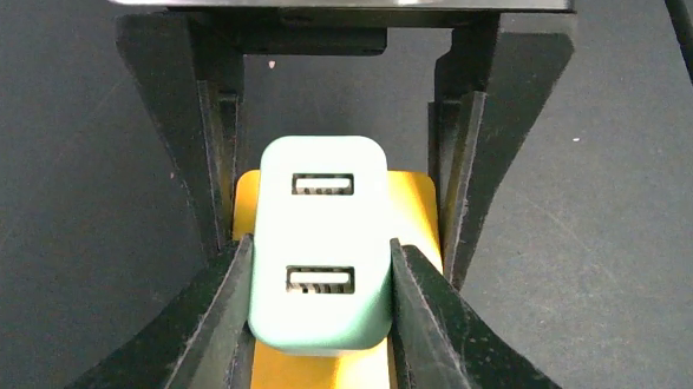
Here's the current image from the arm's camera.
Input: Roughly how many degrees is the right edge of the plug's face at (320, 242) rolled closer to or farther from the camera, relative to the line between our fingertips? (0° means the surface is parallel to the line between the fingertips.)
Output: 2 degrees closer
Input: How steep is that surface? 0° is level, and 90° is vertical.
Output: 2 degrees
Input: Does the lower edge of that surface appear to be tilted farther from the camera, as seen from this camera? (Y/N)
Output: N
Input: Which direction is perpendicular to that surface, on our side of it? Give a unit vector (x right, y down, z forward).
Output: (0.02, -0.33, -0.94)
